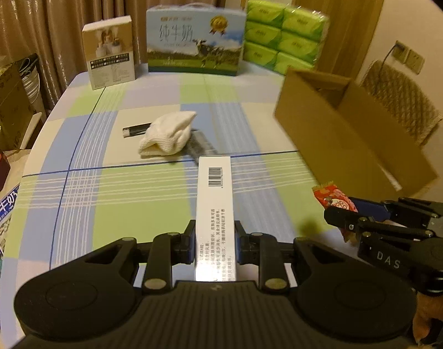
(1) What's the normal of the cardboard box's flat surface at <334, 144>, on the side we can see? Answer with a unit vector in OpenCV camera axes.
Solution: x=-0.96, y=0.17, z=-0.22
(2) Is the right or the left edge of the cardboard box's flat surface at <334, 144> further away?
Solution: Left.
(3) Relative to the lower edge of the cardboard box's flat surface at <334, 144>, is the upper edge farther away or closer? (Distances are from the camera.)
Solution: Closer.
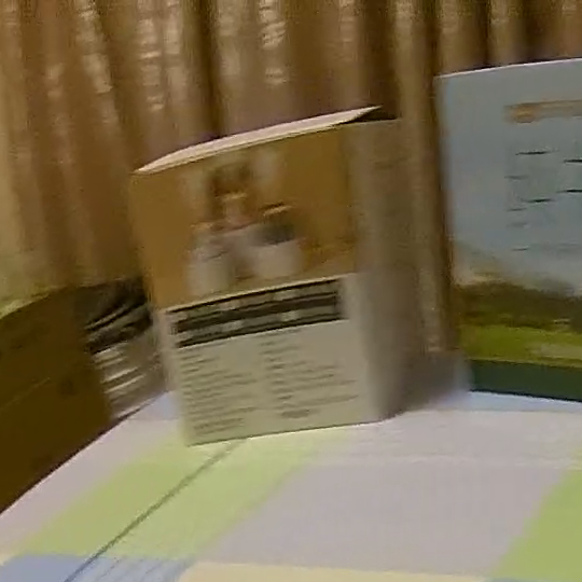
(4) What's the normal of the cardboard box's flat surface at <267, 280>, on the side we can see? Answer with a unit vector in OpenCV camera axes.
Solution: x=-0.34, y=0.22, z=-0.92
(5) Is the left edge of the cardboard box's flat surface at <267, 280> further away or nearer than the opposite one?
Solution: Further away.
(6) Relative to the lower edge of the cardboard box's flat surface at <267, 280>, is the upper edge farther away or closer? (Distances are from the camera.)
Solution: Closer.
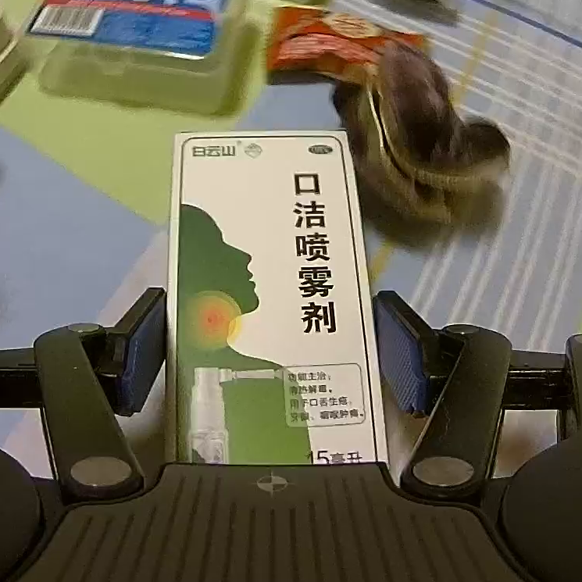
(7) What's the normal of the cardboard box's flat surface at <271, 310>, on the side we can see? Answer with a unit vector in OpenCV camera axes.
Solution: x=0.01, y=-0.42, z=-0.91
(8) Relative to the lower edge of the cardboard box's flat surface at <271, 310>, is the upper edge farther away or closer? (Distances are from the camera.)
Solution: Farther away.
